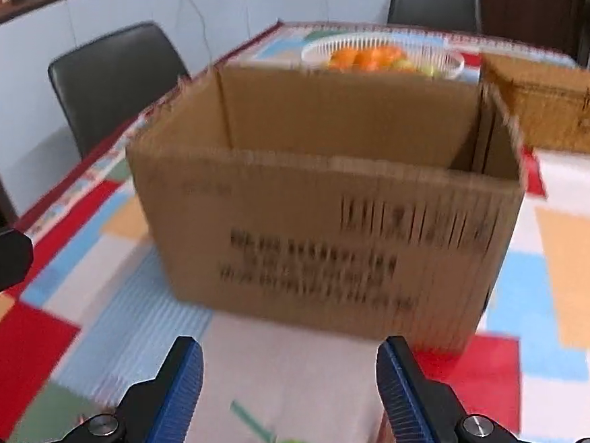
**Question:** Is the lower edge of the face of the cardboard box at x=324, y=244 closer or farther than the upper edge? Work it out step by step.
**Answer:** Normal (right, down, forward): [-0.28, 0.64, -0.72]
Result: farther

